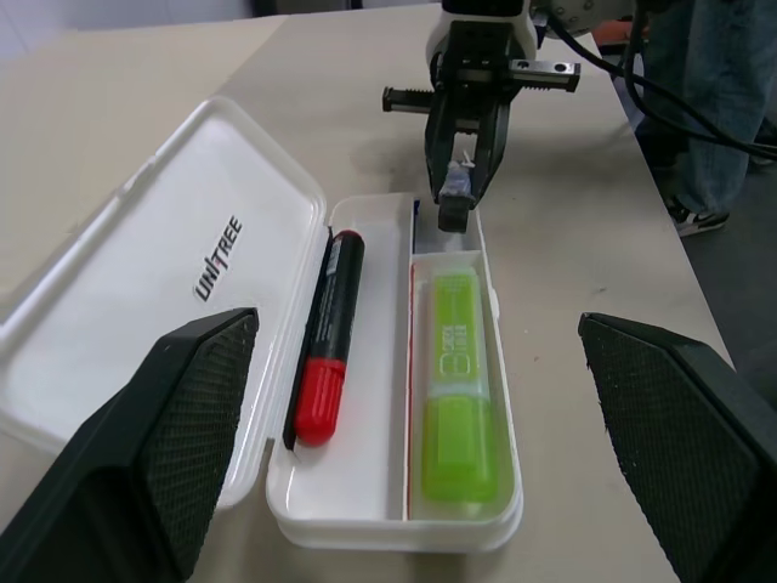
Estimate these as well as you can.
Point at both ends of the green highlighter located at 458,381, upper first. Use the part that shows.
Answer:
456,269 and 460,501
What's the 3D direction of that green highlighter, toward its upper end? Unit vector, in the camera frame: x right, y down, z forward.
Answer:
x=0.09, y=-0.67, z=0.74
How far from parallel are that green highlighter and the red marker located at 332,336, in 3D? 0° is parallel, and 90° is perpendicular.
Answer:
2°
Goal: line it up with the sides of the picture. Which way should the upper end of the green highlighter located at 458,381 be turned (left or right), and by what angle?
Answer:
turn it 1° right
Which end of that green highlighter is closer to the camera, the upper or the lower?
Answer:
lower
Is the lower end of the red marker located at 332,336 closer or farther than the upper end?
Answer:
closer
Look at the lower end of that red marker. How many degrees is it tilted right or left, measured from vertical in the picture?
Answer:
11° left
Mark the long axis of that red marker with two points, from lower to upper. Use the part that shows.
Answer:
311,445 and 352,231
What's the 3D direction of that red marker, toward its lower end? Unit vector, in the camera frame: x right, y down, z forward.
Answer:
x=-0.06, y=0.68, z=-0.73
